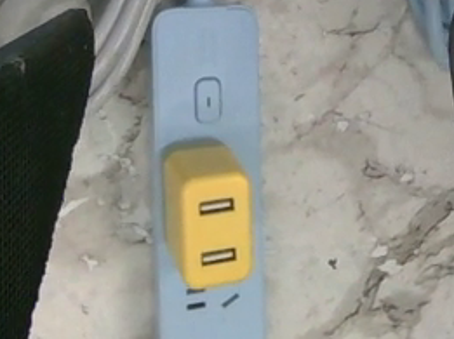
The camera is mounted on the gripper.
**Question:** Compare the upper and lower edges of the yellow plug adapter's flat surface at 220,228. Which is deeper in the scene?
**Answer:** Lower.

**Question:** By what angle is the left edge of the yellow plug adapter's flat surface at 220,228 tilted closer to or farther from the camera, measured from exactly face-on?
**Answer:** Closer by 14 degrees.

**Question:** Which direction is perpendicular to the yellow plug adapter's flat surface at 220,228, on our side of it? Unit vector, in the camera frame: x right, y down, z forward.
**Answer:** [0.23, 0.30, -0.93]

